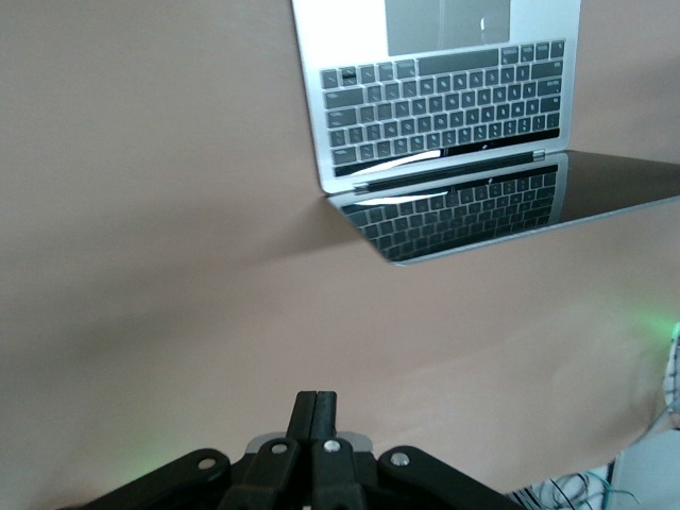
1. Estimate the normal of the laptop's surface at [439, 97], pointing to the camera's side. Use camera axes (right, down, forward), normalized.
[0.24, 0.35, -0.91]
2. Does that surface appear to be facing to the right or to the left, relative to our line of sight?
right
